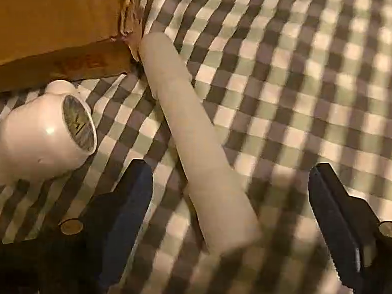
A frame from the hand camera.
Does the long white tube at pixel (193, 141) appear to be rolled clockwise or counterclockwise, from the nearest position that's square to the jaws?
CCW

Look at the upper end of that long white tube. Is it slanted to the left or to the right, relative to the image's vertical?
Left

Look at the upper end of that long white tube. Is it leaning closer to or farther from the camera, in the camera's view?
Farther

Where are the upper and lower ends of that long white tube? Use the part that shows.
(150, 33) and (242, 247)

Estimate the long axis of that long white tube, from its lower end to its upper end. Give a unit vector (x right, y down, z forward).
[-0.37, -0.87, 0.34]

